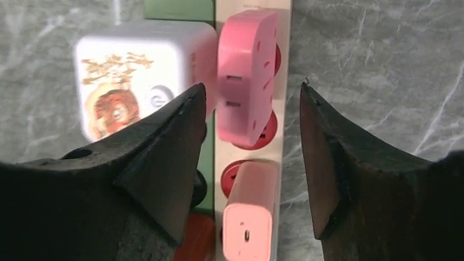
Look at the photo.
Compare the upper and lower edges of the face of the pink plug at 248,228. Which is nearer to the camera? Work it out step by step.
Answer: Normal (right, down, forward): [-0.21, 0.45, -0.87]
Result: the upper edge
